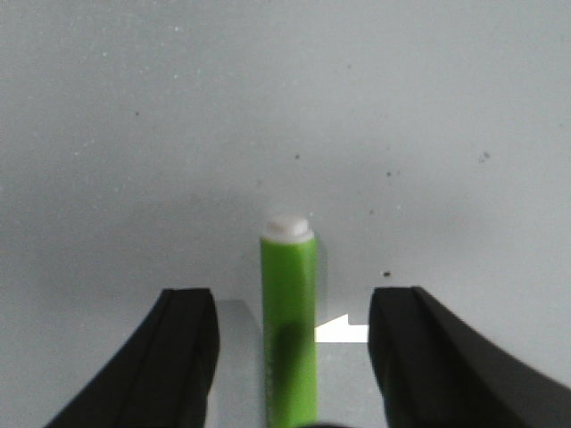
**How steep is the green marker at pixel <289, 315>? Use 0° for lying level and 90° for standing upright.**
5°

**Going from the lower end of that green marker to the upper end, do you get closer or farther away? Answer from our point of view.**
Closer

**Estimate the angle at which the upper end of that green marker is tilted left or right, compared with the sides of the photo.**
Left by 2°

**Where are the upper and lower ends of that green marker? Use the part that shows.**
<286, 216> and <292, 427>

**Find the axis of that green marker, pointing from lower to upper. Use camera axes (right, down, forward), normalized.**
x=-0.03, y=-0.97, z=-0.26

